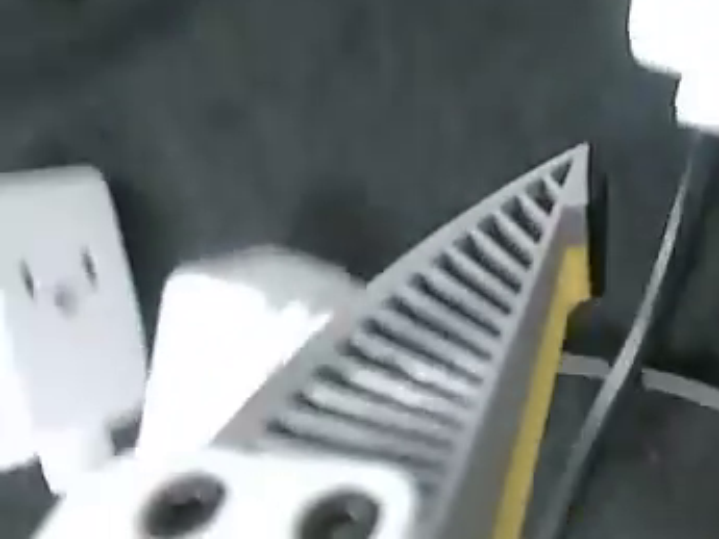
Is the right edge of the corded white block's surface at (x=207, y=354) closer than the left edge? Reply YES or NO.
YES

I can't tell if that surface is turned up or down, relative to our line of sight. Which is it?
down

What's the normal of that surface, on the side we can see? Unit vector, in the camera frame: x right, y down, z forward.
x=-0.52, y=0.14, z=-0.84

